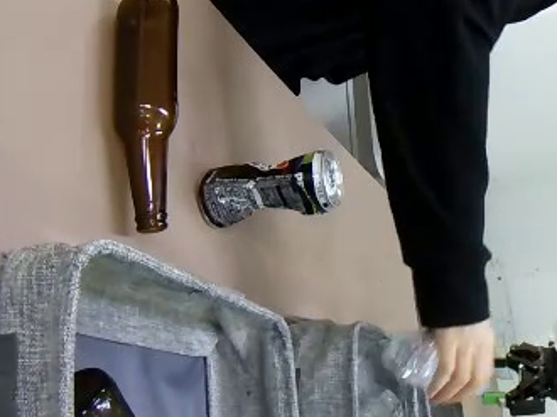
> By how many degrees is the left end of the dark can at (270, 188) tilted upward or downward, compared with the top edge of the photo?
8° downward.
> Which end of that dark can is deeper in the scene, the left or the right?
The left end.
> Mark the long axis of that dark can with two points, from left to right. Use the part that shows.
(198, 198) and (342, 179)
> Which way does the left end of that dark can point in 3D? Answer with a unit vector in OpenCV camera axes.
x=-0.90, y=0.10, z=0.42
